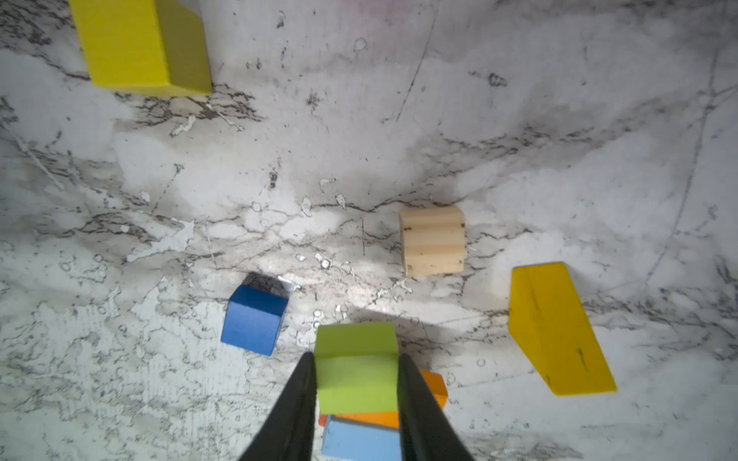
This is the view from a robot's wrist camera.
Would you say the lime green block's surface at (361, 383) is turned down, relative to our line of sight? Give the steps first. Normal (right, down, forward): (0.05, 0.37, -0.93)
Result: Yes
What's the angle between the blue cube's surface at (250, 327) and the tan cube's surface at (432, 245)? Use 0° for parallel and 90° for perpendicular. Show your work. Normal (right, down, forward): (0.02, 0.35, -0.94)
Other normal: (0.01, 0.33, -0.95)
Result: 1°
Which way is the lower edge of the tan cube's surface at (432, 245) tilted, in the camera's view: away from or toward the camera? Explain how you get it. Normal (right, down, forward): (0.01, 0.33, -0.95)
Result: Away
